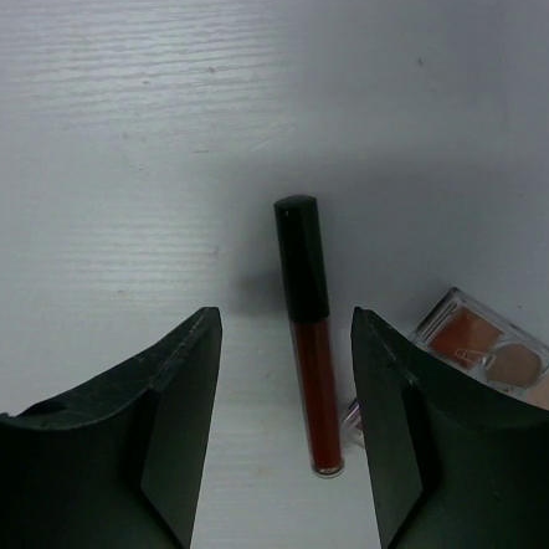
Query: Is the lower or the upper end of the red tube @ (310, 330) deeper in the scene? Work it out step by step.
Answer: Ends: lower (327, 476); upper (294, 195)
Axis, upper to lower (right, down, forward): (0.13, 0.89, 0.44)
Result: the lower end
